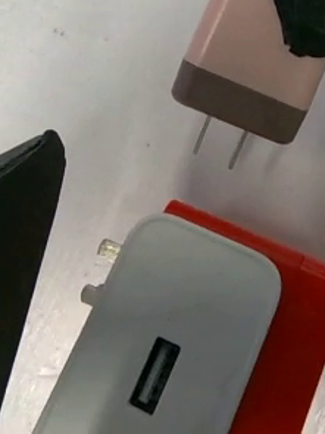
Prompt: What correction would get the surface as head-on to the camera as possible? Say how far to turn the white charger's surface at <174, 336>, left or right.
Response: Turn it right by 6 deg

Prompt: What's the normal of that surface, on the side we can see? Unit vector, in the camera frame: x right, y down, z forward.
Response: (-0.13, -0.07, -0.99)

